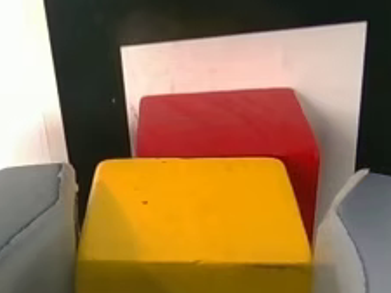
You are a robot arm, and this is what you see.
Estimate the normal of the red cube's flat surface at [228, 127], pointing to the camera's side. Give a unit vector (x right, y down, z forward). (-0.01, -0.90, -0.43)
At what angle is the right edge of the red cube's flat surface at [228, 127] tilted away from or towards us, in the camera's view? 2° away from us
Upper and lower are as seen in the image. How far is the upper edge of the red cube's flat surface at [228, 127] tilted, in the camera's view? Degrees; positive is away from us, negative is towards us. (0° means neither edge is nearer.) 66
